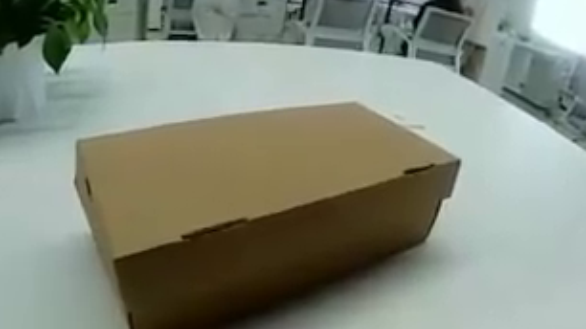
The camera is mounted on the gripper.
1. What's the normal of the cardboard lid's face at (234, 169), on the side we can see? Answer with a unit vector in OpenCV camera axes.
[0.11, -0.88, -0.46]
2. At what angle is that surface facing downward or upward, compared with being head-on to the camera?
61° upward
